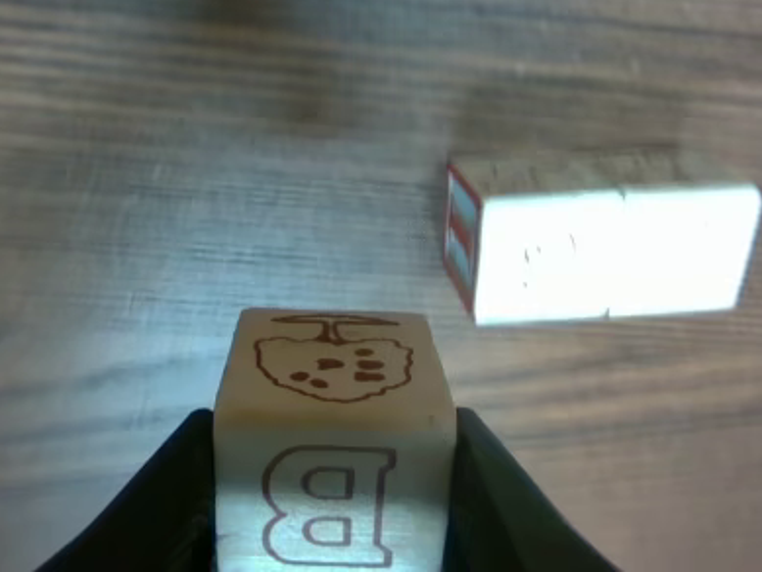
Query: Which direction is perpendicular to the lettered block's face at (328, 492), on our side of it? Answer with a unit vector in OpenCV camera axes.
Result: x=0.06, y=0.32, z=-0.95
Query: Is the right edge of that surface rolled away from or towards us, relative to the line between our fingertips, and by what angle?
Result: towards by 2 degrees
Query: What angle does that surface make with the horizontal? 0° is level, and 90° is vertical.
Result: 12 degrees
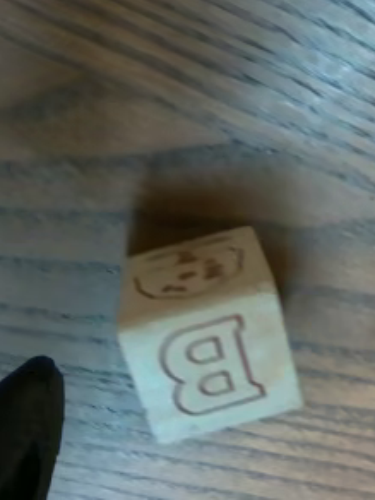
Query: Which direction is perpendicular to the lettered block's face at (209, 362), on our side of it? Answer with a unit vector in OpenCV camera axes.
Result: x=0.02, y=0.39, z=-0.92
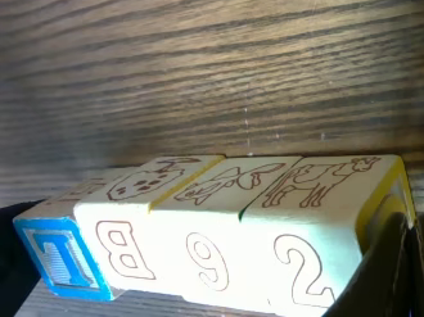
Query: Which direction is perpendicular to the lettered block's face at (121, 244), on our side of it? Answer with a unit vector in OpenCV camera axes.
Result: x=-0.66, y=0.41, z=-0.63
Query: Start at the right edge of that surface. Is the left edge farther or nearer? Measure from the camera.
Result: farther
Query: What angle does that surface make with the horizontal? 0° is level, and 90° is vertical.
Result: 3 degrees
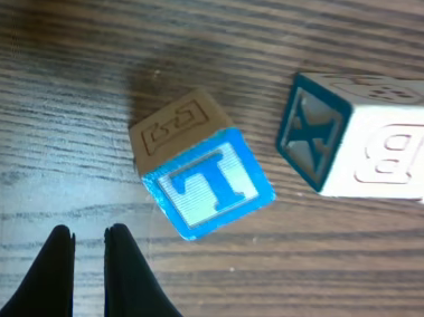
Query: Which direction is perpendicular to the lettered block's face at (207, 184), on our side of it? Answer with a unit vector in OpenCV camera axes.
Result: x=0.25, y=0.47, z=-0.85
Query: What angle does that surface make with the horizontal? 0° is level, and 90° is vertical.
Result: 4 degrees
